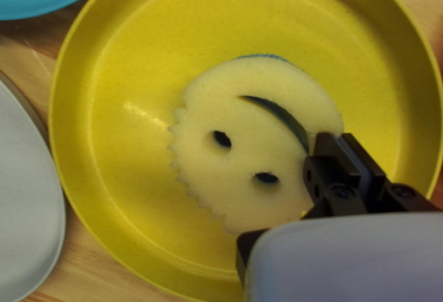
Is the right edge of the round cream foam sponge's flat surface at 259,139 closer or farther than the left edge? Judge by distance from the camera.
Closer.

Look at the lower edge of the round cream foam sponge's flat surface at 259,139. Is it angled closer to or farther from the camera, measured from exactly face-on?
Farther.

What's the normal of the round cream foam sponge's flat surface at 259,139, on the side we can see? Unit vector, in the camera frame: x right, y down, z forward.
x=-0.26, y=0.43, z=-0.86

